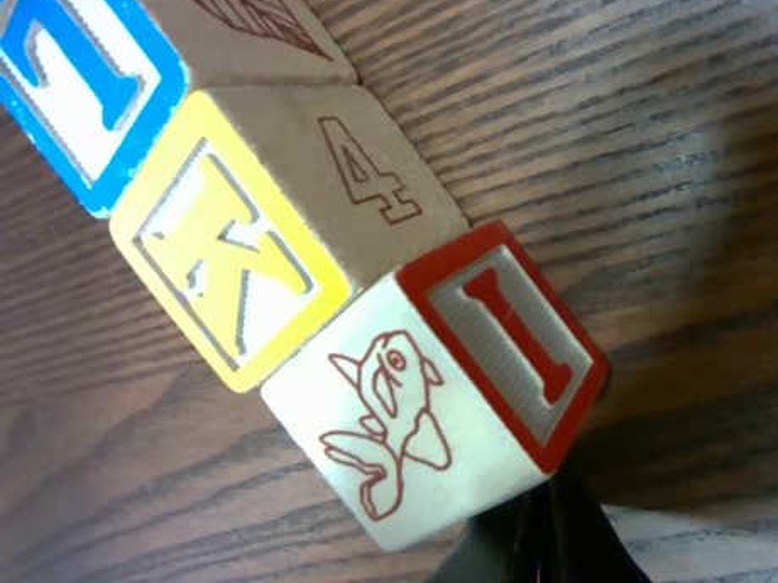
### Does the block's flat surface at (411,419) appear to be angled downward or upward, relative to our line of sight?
down

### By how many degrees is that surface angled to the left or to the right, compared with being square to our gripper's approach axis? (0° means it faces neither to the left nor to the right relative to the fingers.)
left by 18°

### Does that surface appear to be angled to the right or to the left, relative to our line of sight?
left

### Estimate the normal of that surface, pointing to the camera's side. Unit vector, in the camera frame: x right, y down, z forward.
x=-0.54, y=0.30, z=-0.79

